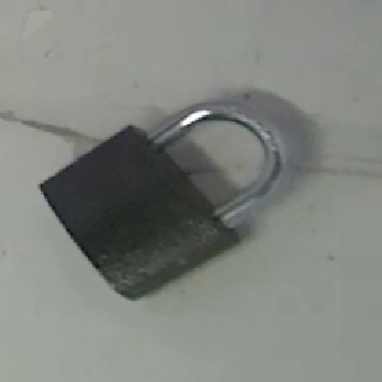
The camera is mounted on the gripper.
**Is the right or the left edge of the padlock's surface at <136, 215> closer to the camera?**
Right.

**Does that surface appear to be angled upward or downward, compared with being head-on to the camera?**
Up.

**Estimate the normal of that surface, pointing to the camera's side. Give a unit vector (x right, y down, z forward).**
[-0.36, -0.24, -0.90]

